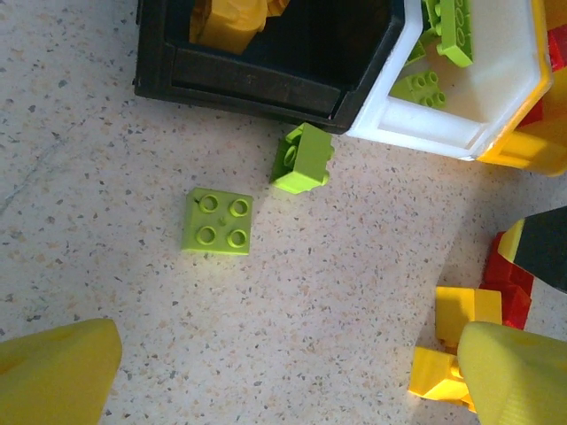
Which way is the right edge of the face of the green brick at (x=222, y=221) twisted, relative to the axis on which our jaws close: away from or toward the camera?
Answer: away from the camera
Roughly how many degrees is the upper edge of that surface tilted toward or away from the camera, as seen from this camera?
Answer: 7° away from the camera
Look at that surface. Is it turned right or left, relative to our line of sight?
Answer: right
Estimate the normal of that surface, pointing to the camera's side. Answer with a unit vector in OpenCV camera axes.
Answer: x=0.40, y=-0.14, z=-0.91
